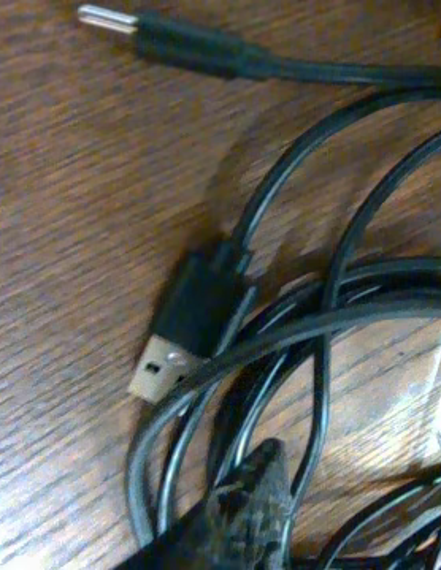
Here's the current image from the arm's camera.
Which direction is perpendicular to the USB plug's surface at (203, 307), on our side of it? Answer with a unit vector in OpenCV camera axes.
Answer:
x=0.14, y=0.32, z=-0.94
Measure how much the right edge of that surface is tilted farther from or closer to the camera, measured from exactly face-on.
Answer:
7 deg farther from the camera
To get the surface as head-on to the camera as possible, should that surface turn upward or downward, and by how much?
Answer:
turn it 21 deg upward
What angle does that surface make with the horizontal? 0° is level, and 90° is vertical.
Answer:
5 deg
